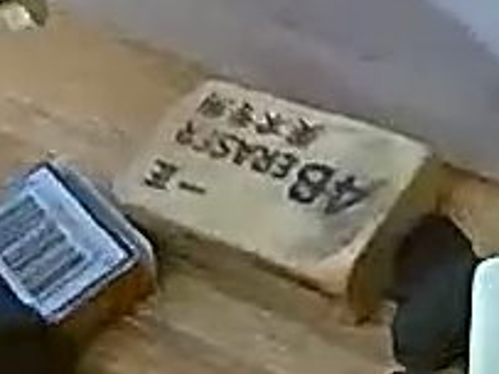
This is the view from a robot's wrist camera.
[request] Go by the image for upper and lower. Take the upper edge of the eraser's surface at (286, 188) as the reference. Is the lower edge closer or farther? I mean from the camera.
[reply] Closer.
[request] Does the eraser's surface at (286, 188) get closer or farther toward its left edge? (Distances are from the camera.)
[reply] Farther.
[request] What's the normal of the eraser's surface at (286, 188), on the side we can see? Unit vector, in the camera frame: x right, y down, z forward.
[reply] [-0.31, -0.60, -0.74]
